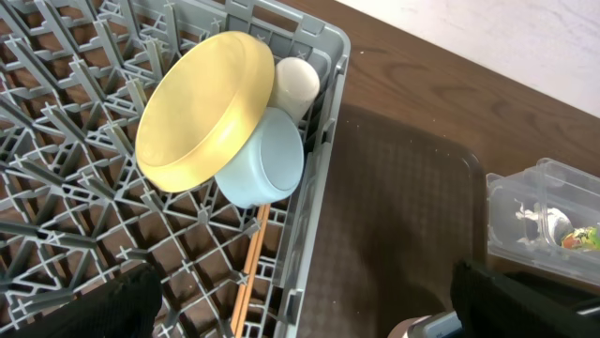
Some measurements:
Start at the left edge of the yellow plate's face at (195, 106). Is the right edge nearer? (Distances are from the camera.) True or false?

True

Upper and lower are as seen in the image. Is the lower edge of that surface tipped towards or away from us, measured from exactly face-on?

Towards

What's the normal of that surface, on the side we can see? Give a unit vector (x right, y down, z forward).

[-0.53, -0.40, -0.75]

